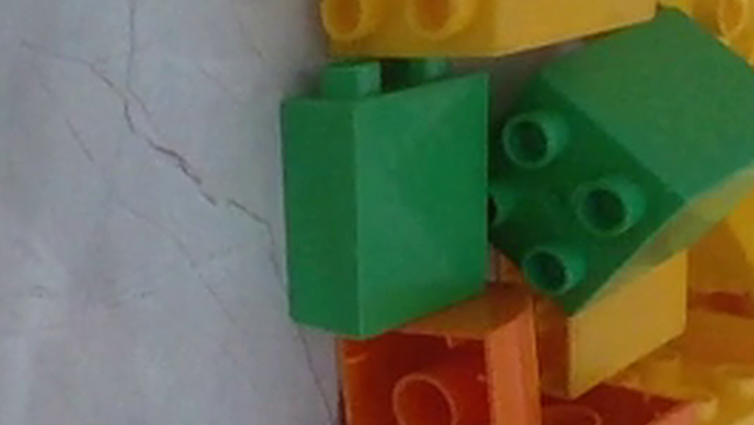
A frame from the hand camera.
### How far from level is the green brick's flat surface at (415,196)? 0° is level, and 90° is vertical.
2°

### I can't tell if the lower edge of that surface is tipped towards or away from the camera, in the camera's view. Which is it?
away from the camera

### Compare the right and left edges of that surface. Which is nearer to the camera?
the left edge

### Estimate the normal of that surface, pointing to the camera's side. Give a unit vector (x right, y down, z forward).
(0.74, 0.12, -0.67)

